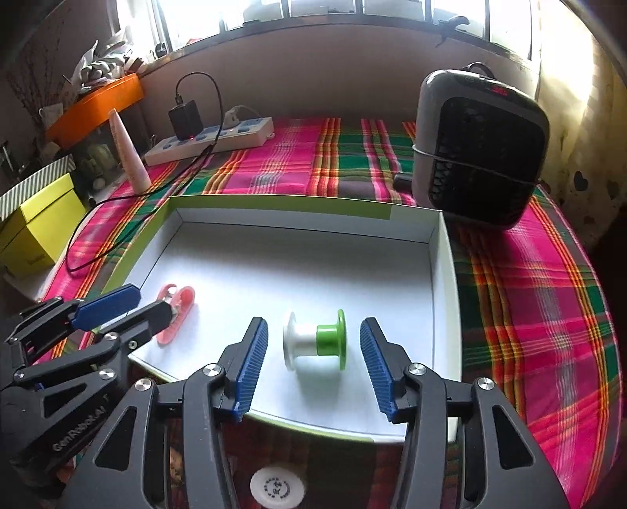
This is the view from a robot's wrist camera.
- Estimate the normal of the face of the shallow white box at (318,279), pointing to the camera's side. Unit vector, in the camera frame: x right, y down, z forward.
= [-0.09, -0.63, -0.77]
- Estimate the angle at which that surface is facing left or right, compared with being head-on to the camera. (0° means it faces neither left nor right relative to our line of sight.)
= 5 degrees left
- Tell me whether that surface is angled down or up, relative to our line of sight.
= up
